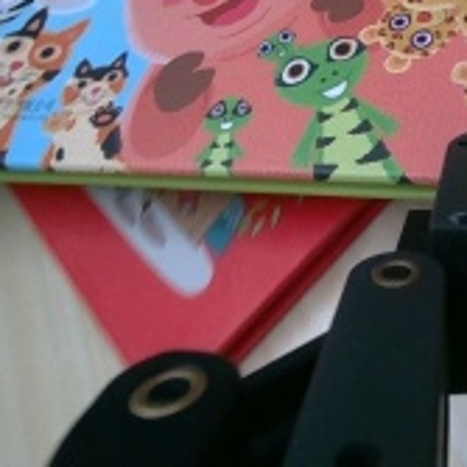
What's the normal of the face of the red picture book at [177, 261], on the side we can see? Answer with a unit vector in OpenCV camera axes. x=-0.52, y=-0.35, z=-0.78
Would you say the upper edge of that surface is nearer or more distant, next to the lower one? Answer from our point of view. more distant
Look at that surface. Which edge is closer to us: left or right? right
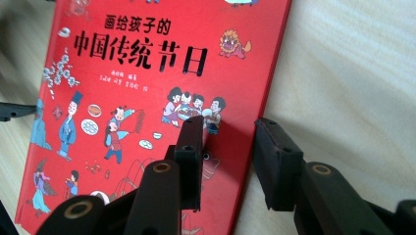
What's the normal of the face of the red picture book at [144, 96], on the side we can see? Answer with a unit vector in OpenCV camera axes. x=-0.34, y=-0.02, z=-0.94
